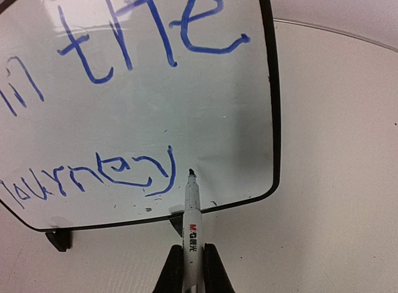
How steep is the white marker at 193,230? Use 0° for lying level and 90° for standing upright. 31°.
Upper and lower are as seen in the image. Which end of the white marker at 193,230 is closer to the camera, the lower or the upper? Lower.
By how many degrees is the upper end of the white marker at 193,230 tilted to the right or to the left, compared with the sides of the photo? Left by 1°.
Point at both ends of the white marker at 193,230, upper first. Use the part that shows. 191,169 and 194,292
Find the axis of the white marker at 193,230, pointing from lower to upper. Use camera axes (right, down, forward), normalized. (-0.04, -0.52, 0.85)
